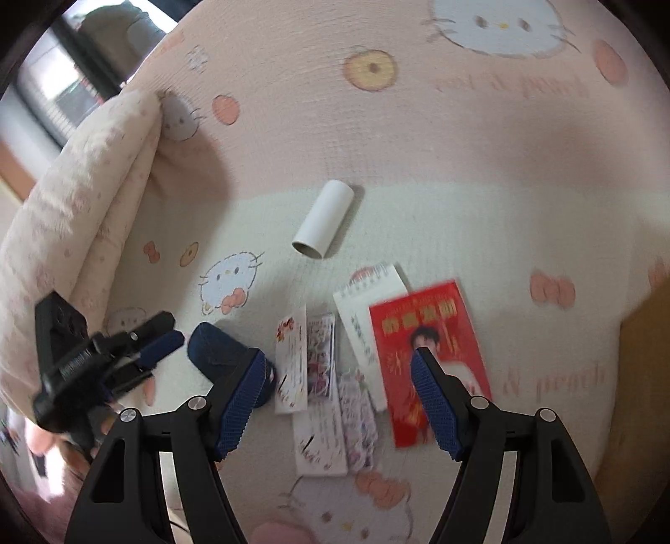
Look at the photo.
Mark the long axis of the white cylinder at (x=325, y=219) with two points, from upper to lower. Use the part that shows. (x=344, y=183) and (x=306, y=255)
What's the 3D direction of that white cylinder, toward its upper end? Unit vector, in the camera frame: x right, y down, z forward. (0.41, -0.87, 0.27)
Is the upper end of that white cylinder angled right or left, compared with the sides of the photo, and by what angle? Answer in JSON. {"direction": "right", "degrees": 28}
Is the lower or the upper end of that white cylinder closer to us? Lower.
